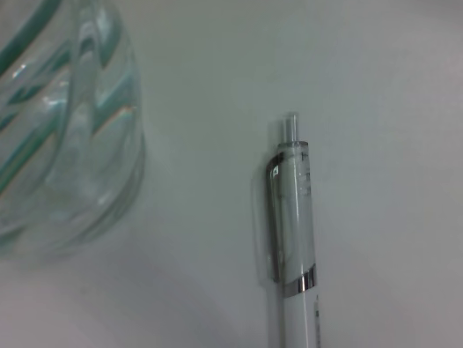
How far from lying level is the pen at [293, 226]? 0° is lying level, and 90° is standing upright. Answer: 1°.
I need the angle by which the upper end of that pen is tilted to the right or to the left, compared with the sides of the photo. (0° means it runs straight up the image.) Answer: Left by 4°.
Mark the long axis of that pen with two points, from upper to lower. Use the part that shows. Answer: [285, 114] and [302, 347]
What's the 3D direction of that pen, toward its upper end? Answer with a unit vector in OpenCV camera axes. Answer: x=-0.05, y=-0.99, z=0.12
